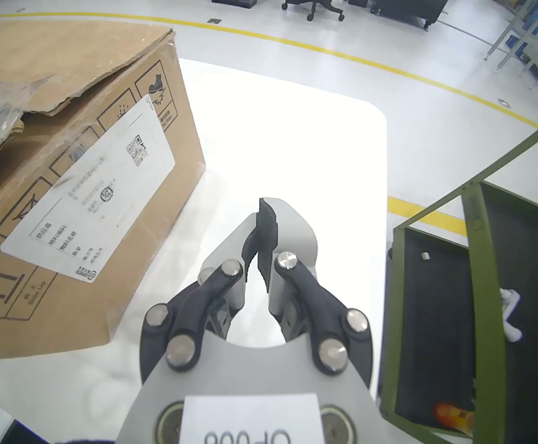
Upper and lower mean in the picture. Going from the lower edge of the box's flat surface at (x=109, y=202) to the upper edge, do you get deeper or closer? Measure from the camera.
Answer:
closer
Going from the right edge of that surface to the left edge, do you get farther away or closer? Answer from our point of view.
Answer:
closer
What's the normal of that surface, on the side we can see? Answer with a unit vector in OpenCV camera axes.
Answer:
x=0.95, y=0.31, z=-0.07
